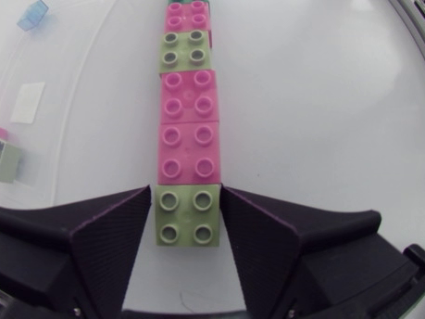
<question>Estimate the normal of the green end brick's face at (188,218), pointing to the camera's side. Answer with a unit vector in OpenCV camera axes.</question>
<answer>(0.00, -0.08, -1.00)</answer>
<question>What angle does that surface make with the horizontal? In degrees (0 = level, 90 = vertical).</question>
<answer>4°</answer>
